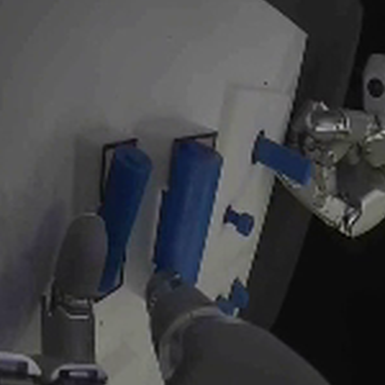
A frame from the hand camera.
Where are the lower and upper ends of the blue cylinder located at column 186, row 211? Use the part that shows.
column 171, row 277 and column 202, row 144
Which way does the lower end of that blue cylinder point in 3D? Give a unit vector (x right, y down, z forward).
[-0.26, 0.91, 0.31]
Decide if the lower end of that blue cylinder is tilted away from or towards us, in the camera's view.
away
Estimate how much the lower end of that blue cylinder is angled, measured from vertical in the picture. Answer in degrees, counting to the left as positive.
13
